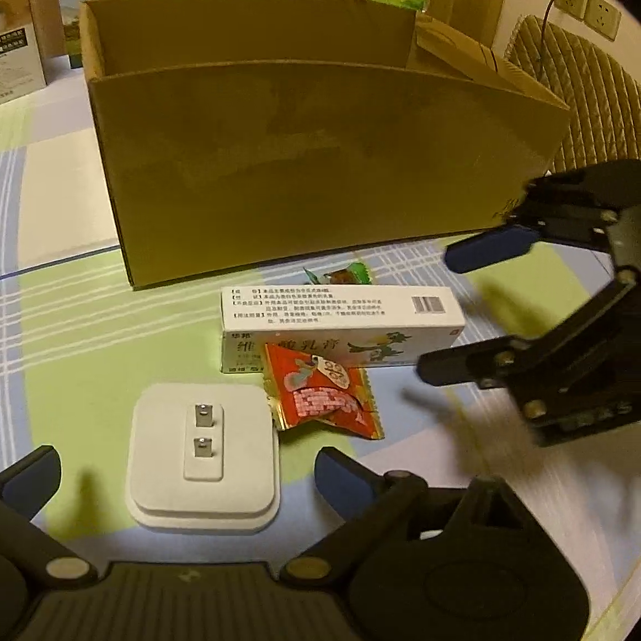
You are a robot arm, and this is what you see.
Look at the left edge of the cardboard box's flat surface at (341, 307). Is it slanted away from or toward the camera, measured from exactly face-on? toward the camera
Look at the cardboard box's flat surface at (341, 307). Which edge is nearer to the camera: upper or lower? the lower edge
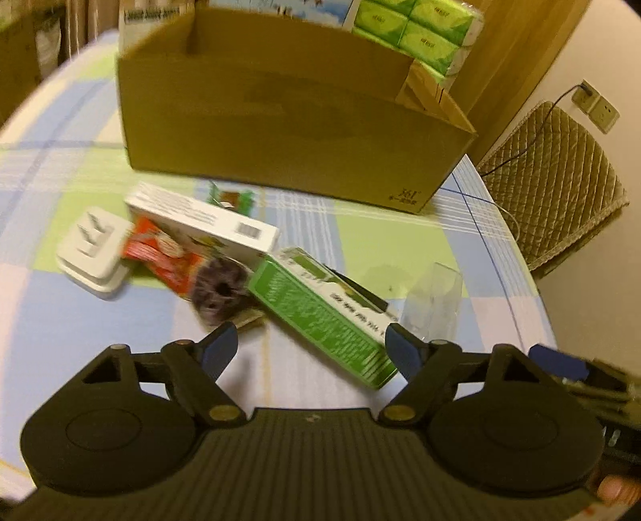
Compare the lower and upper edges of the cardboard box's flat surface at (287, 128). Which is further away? the lower edge
